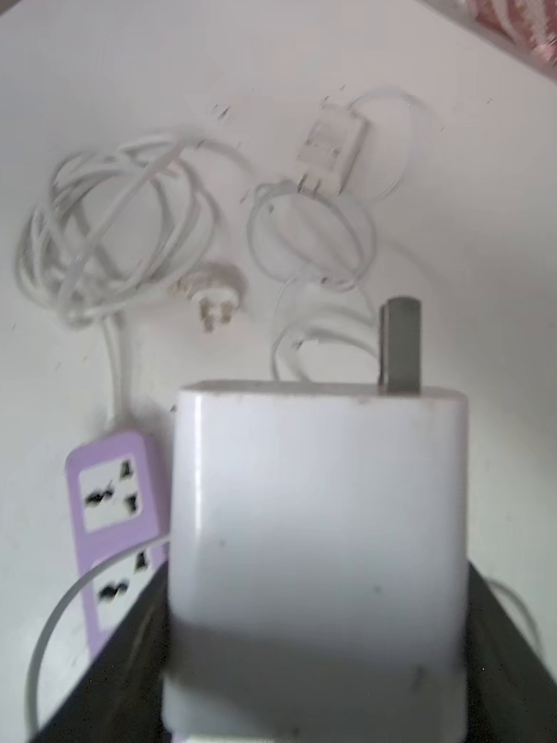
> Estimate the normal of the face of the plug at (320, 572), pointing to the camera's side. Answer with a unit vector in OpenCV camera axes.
x=-0.10, y=0.02, z=-0.99
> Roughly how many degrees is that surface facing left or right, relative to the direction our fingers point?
2 degrees left.
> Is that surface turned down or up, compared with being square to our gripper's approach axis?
Up.
